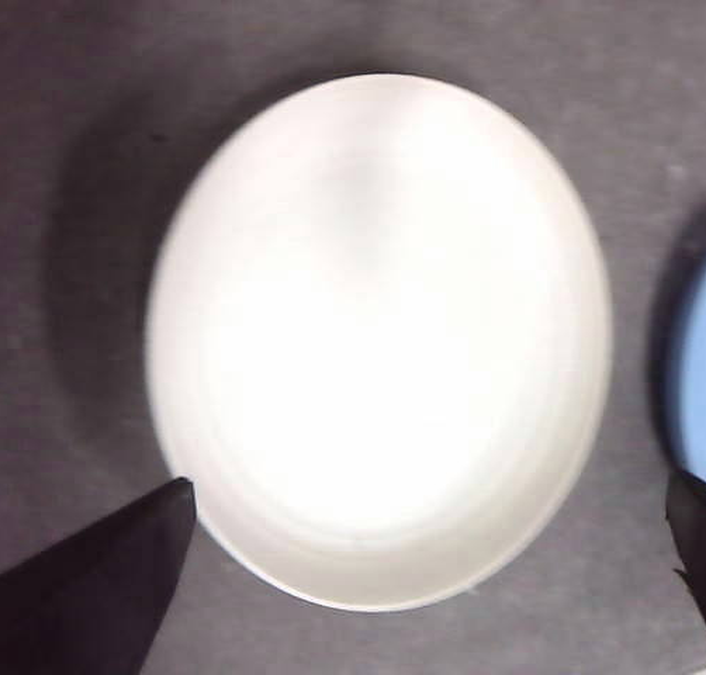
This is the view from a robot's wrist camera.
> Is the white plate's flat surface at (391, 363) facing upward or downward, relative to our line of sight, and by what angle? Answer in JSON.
{"direction": "down", "degrees": 7}
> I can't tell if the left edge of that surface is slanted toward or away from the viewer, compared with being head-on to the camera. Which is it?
Toward.
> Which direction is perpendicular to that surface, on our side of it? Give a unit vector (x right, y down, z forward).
x=0.45, y=0.07, z=-0.89
